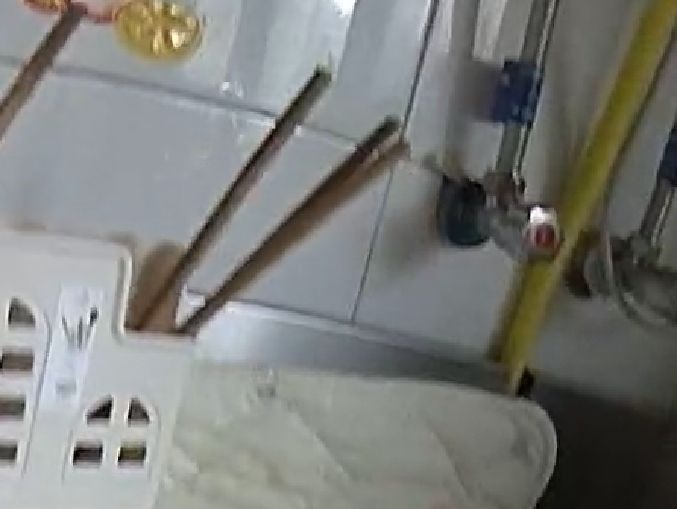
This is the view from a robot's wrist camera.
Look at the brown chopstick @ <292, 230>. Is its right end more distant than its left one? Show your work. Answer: Ends: right <405, 130>; left <182, 335>
Axis, left to right (right, down, forward): [0.72, -0.68, -0.16]
Result: No
